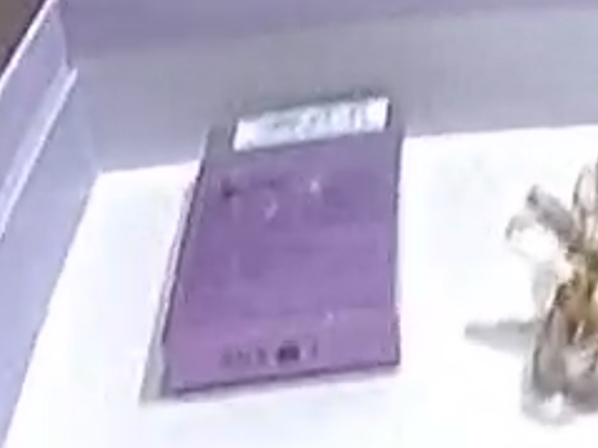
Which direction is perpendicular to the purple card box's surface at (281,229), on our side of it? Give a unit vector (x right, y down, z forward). x=-0.13, y=-0.83, z=-0.55
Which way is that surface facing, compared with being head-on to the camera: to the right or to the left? Left.
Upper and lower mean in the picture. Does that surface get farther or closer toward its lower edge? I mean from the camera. Closer.
